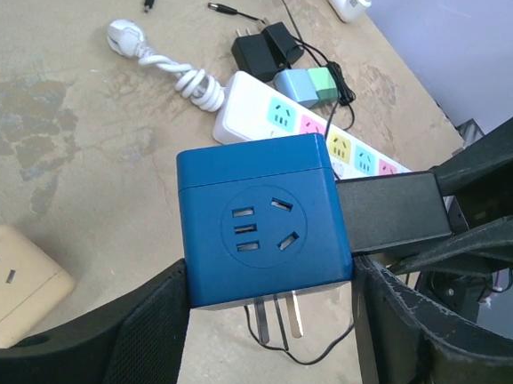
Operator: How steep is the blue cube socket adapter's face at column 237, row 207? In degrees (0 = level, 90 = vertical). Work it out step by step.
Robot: Normal (right, down, forward): [-0.05, -0.37, -0.93]
Up: [0.49, -0.32, -0.81]
Result: 33°
